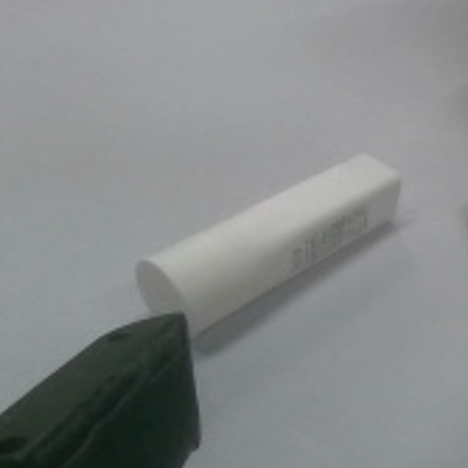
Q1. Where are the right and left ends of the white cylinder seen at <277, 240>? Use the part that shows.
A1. <399, 174> and <149, 310>

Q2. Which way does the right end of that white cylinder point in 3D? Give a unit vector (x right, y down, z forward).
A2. [0.77, -0.41, 0.49]

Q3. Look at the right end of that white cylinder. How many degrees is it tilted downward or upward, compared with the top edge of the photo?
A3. up by 29°

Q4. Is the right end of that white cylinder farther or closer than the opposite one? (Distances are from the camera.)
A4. farther

